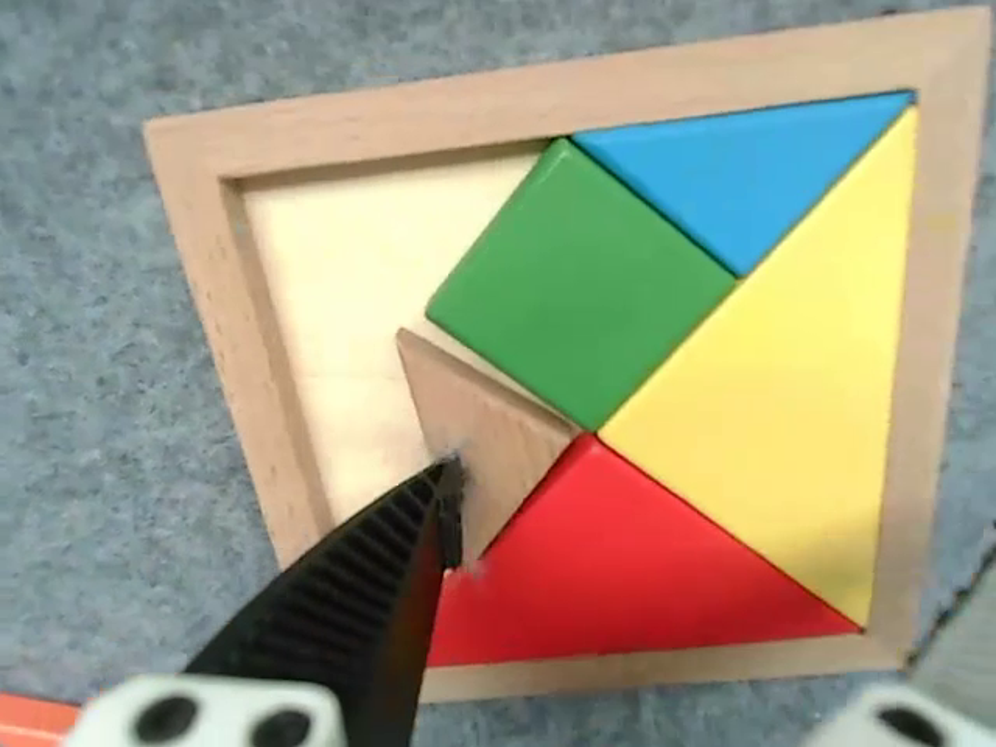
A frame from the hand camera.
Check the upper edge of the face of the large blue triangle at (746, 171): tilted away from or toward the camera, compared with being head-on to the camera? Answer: toward the camera
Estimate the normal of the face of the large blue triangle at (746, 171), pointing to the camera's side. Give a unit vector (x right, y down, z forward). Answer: x=-0.01, y=0.39, z=-0.92
